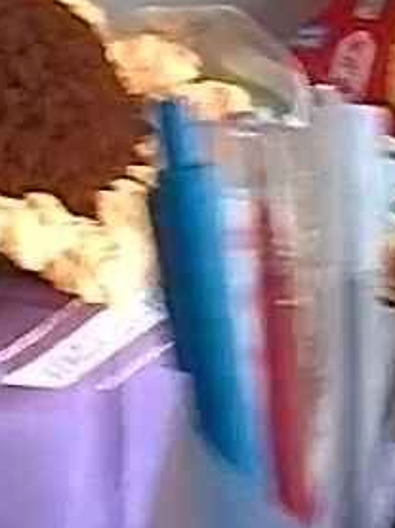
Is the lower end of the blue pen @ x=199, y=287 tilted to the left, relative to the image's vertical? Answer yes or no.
no
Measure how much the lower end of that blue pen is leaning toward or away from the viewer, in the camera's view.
14 deg away from the viewer
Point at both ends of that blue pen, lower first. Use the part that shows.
x=230, y=476 and x=168, y=98
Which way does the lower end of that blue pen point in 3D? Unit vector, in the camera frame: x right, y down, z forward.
(0.16, 0.96, 0.22)
